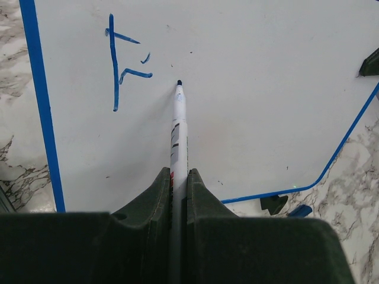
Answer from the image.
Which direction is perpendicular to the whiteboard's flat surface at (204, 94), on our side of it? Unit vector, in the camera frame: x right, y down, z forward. [0.34, 0.55, -0.76]
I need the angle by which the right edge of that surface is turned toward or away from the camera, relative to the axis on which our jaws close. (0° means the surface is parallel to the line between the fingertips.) 20° away
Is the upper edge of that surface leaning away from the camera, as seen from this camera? No
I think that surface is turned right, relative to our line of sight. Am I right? Yes
